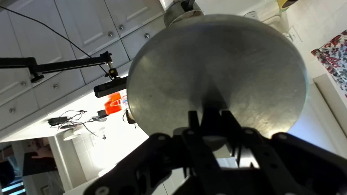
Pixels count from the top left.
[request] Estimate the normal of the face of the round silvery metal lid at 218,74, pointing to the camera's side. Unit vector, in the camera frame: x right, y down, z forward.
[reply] x=-0.09, y=0.58, z=-0.81
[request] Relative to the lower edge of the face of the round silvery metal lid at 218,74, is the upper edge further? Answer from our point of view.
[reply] no
